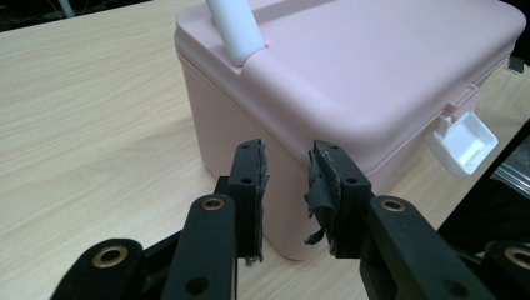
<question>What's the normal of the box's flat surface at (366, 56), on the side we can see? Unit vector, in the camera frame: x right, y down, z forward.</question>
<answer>[0.09, -0.59, -0.81]</answer>
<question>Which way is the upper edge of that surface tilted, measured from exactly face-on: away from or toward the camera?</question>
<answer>away from the camera</answer>
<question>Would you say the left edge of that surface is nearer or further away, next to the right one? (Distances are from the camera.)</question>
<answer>nearer</answer>
